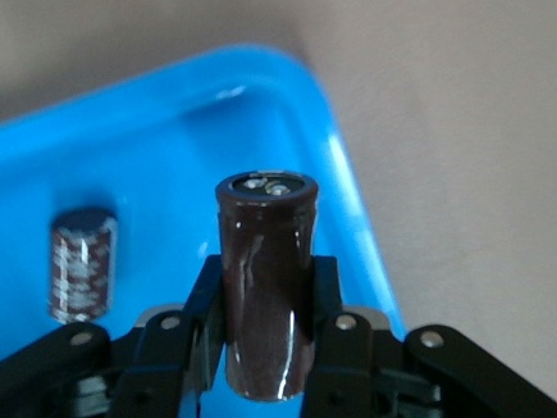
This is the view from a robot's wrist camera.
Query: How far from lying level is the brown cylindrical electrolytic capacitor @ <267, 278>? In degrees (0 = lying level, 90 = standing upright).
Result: 9°
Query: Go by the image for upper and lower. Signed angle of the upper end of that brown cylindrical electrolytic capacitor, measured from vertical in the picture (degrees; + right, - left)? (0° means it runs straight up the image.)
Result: -1
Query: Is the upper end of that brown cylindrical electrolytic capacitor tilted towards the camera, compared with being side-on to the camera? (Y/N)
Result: Y
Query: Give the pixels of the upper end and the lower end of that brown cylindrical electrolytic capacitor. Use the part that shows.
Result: <266, 171> and <269, 400>
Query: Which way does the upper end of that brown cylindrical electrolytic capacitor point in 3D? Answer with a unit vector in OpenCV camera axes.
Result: [-0.01, -0.96, -0.29]
